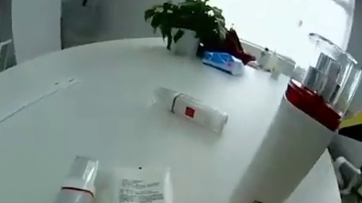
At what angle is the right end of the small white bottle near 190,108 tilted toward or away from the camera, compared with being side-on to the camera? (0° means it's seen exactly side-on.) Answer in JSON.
{"direction": "toward", "degrees": 23}
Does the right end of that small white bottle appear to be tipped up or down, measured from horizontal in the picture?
down
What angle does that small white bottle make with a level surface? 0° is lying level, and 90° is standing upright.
1°
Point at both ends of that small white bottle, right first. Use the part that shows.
225,126 and 154,93
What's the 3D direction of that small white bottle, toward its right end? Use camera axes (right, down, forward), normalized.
[0.83, 0.36, -0.42]
